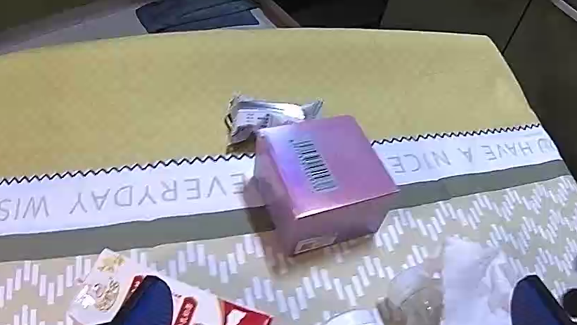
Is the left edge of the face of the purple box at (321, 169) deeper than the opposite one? No
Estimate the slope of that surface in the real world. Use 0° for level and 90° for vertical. 2°
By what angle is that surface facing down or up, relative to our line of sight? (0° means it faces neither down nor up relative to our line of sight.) 37° up
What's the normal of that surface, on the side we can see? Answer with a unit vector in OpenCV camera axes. x=0.14, y=-0.60, z=-0.79
